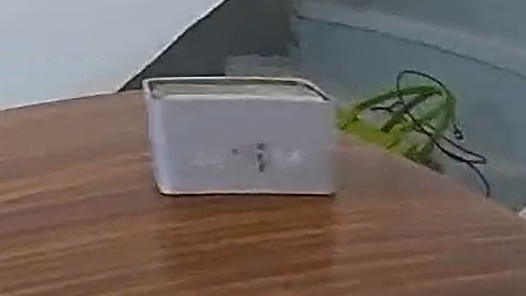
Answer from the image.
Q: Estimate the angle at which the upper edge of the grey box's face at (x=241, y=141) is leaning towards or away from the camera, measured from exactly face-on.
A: towards by 11 degrees
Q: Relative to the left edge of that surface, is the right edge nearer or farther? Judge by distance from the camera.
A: farther
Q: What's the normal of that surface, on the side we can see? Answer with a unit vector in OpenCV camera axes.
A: [0.18, 0.20, -0.96]
